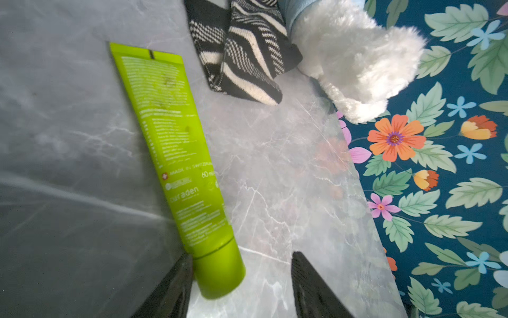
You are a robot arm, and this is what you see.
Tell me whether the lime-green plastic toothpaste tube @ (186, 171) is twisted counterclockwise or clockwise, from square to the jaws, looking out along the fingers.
counterclockwise

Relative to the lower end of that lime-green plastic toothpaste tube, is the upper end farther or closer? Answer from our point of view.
farther

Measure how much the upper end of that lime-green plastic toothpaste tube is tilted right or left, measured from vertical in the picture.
left by 19 degrees

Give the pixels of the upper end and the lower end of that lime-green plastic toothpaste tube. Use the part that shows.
(140, 39) and (228, 293)

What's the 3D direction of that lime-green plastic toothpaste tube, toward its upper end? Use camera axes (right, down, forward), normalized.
x=-0.39, y=-0.91, z=0.12

